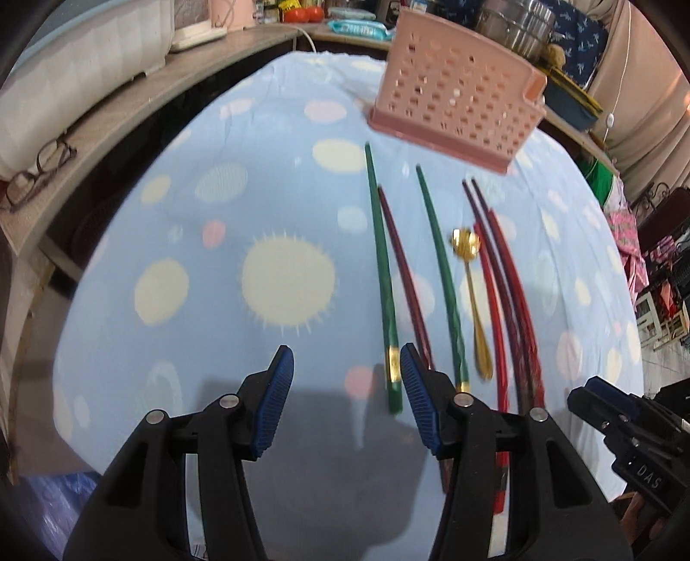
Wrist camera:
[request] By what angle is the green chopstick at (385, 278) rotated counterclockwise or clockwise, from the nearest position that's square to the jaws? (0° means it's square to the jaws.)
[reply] CCW by 3 deg
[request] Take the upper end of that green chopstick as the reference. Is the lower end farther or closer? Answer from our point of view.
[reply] closer
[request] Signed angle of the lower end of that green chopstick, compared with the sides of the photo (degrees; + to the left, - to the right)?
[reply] -6
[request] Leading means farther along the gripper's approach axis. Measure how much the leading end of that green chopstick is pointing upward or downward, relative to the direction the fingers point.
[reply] up by 48 deg
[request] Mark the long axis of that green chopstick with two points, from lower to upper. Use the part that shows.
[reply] (396, 414) and (366, 142)
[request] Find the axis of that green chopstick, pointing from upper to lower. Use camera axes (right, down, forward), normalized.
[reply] x=0.03, y=0.89, z=-0.44
